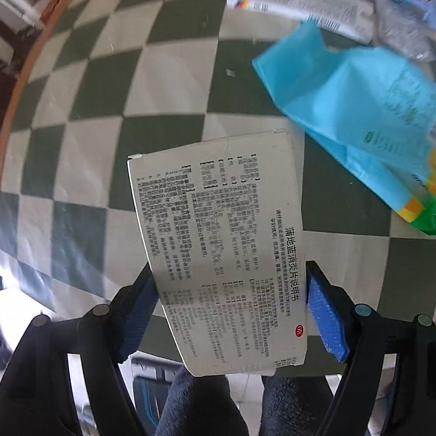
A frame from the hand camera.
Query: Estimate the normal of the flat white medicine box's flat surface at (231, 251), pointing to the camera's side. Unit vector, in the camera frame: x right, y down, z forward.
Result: (-0.06, 0.18, -0.98)
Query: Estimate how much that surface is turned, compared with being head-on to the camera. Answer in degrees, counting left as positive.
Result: 0
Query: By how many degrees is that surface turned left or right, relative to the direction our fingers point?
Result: Left by 1°.
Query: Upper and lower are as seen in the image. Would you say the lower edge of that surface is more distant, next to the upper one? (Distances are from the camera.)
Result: Yes.
